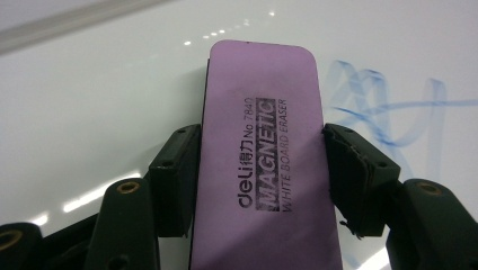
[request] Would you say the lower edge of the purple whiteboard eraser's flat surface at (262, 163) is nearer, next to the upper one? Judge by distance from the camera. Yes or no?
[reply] yes
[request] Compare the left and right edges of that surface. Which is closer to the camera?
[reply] left
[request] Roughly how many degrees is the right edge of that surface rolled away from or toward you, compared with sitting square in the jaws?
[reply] 6° away
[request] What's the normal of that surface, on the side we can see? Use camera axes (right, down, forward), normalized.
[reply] [0.10, -0.38, -0.92]
